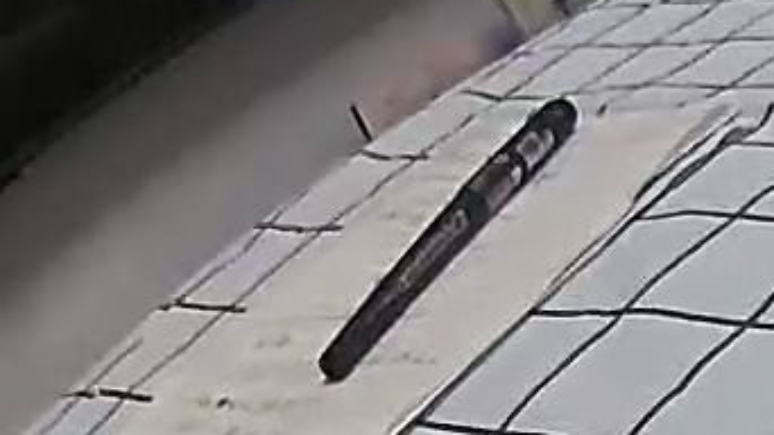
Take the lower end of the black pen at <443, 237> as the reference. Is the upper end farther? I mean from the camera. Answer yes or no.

yes

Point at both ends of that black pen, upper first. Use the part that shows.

<573, 105> and <322, 378>

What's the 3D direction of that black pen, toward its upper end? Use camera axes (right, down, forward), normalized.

(0.51, -0.50, 0.70)

